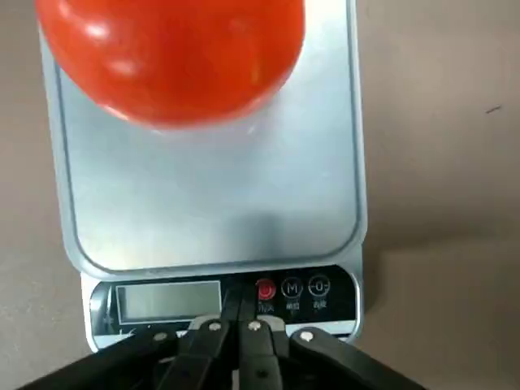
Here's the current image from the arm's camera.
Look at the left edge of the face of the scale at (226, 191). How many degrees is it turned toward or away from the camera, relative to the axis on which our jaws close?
toward the camera by 4 degrees

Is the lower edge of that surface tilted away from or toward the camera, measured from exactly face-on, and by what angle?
away from the camera by 2 degrees

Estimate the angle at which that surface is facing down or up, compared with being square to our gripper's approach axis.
up by 4 degrees

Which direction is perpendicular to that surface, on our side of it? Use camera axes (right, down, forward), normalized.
x=0.04, y=0.04, z=-1.00

